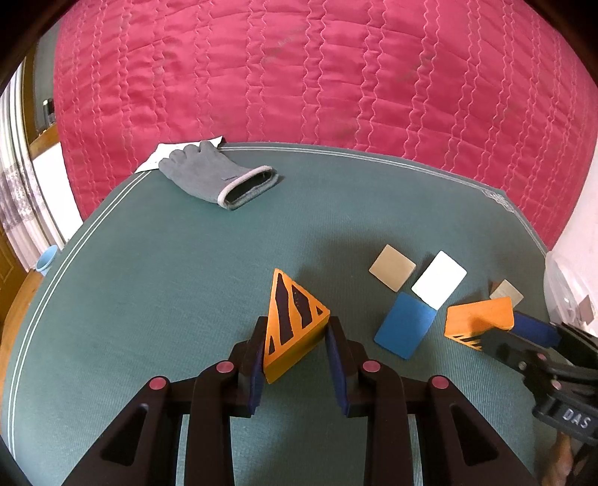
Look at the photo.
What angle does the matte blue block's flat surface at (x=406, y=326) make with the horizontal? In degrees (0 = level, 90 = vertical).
44°.

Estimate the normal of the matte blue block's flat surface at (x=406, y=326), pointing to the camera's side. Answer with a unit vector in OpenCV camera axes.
x=-0.37, y=-0.15, z=-0.92

